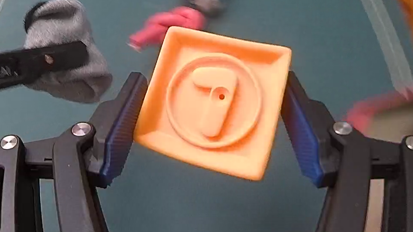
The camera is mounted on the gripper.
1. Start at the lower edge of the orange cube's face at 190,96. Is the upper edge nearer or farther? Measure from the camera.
Farther.
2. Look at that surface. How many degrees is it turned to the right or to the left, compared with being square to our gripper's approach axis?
To the left by 13°.
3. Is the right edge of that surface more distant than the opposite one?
No.
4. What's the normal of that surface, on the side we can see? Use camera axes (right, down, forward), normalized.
(-0.18, -0.08, -0.98)
